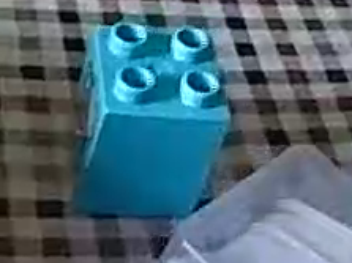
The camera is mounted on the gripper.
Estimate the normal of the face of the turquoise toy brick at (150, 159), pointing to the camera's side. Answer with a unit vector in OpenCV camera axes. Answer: (0.11, 0.72, -0.69)
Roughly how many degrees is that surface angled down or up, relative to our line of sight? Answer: down by 48 degrees
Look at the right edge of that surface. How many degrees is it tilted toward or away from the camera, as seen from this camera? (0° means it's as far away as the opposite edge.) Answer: away by 7 degrees
